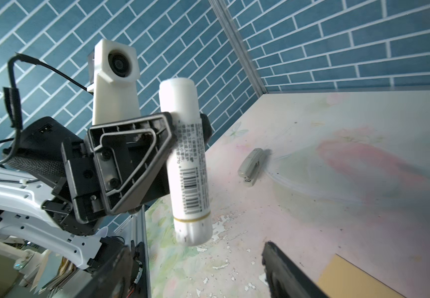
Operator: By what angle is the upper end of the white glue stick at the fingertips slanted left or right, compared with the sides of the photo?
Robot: Left by 3 deg
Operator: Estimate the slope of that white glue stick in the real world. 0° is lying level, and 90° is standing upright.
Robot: 48 deg
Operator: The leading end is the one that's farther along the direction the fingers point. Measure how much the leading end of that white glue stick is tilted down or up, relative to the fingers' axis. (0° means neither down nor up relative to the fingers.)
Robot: Up by 68 deg
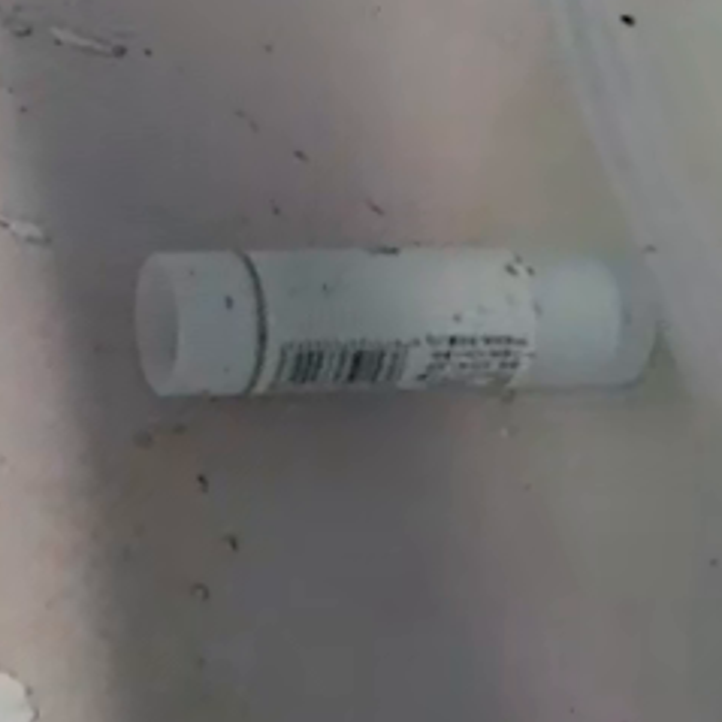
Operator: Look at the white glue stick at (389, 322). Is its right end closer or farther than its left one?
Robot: Farther
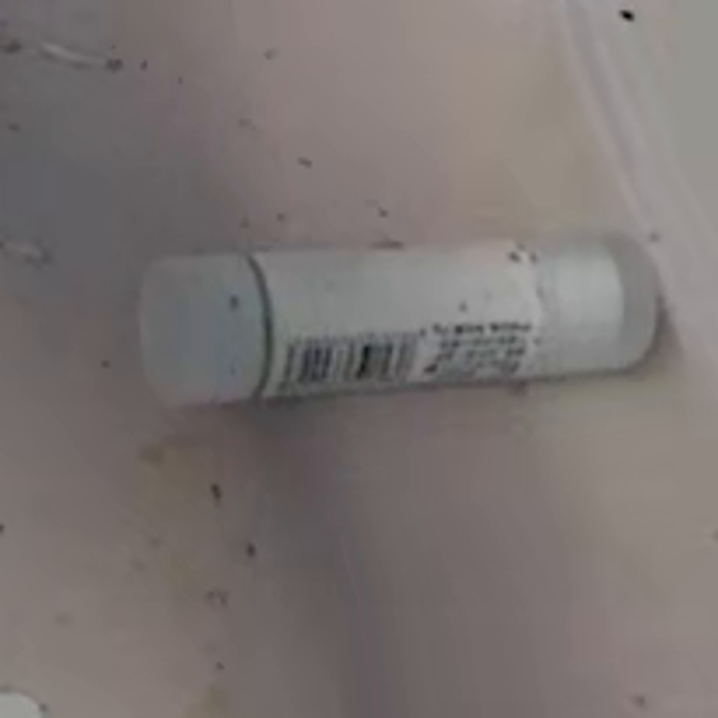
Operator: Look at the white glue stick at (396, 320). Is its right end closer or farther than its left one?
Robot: Farther
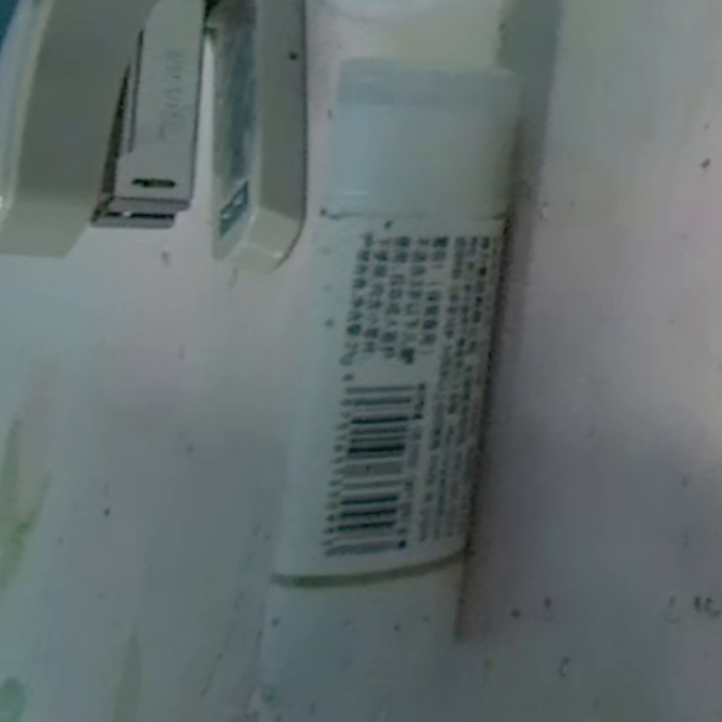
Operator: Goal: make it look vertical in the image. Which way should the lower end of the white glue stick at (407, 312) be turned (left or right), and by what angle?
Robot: Turn it right by 7 deg
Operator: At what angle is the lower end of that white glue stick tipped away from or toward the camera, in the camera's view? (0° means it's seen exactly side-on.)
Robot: Away from the camera by 3 deg
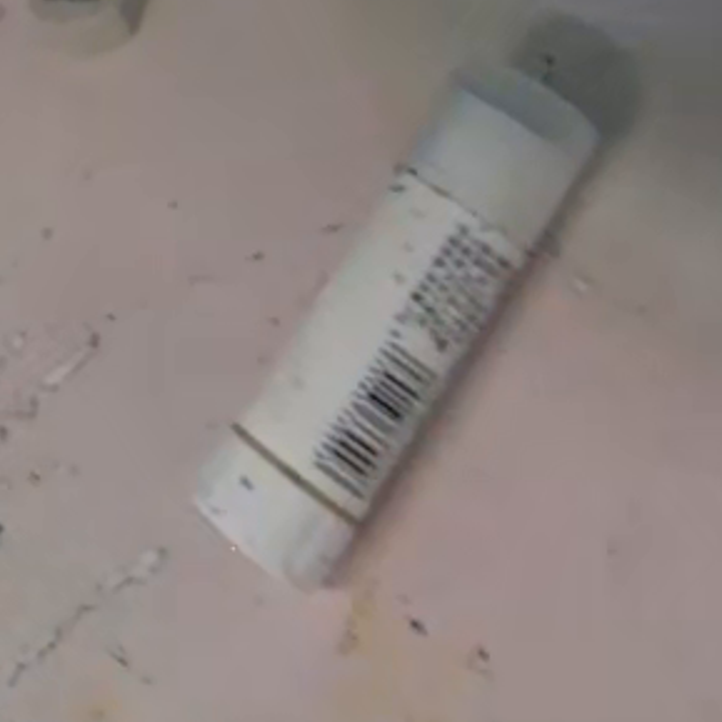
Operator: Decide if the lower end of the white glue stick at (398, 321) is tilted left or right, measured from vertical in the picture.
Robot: Left
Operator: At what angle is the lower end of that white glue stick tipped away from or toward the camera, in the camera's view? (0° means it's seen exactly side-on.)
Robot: Toward the camera by 2 deg
